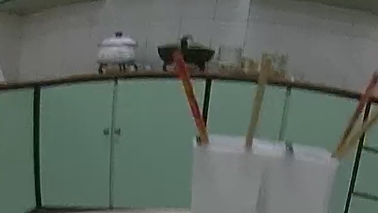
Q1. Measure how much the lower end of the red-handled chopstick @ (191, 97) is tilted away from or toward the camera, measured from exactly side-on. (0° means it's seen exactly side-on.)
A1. Away by 20 deg.

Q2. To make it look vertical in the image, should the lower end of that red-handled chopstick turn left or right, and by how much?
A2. Turn it left by 18 deg.

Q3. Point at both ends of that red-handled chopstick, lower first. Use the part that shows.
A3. (206, 143) and (175, 50)

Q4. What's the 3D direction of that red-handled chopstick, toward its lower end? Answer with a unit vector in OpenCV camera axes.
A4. x=0.30, y=0.88, z=0.36

